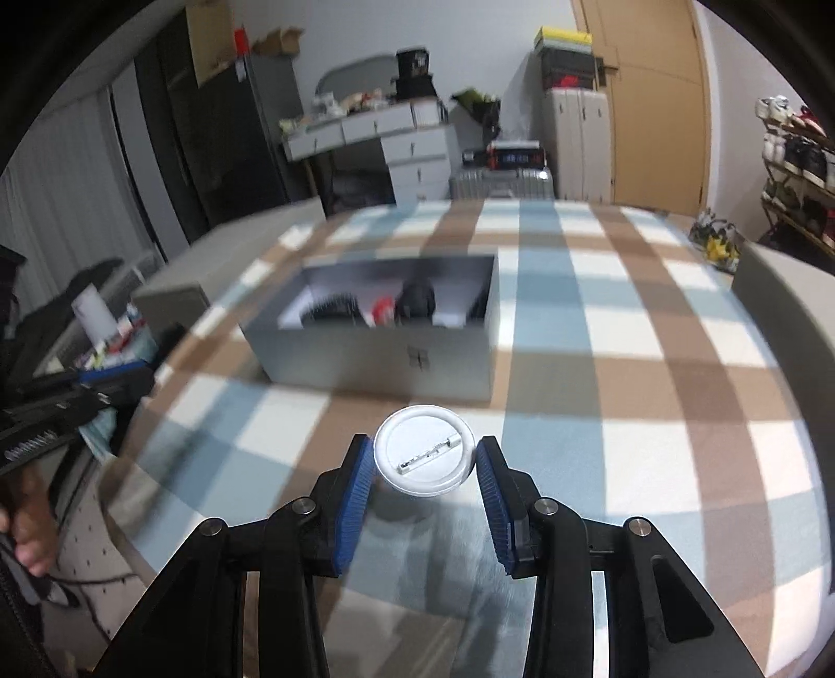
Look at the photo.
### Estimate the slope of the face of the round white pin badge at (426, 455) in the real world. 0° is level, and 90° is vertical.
12°.

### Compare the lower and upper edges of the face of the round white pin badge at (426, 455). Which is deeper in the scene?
The upper edge.

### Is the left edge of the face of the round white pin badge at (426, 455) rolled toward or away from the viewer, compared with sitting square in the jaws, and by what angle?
2° toward the viewer.

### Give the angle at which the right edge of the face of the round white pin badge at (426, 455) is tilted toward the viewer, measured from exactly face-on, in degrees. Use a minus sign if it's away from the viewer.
-3

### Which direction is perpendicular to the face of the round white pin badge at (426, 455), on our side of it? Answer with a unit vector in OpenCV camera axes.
(0.02, -0.75, -0.67)

